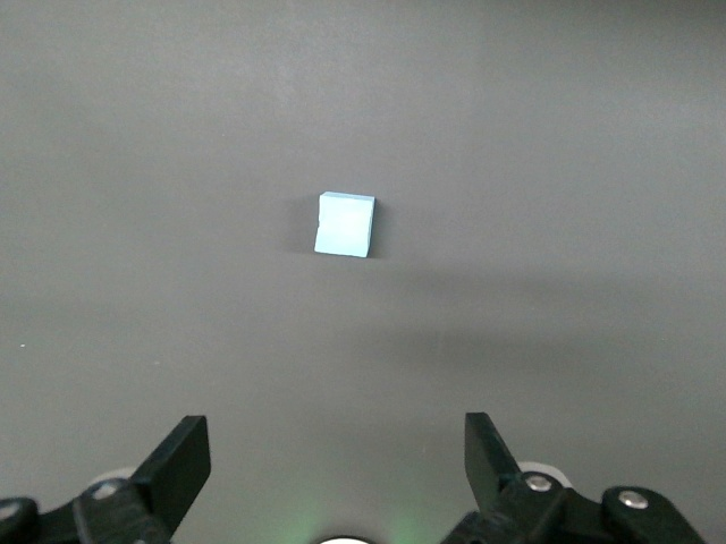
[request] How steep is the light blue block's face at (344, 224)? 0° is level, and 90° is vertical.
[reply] 14 degrees
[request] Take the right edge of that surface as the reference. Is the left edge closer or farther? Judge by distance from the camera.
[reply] farther
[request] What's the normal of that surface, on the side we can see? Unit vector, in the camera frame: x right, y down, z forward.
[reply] x=-0.13, y=0.02, z=-0.99
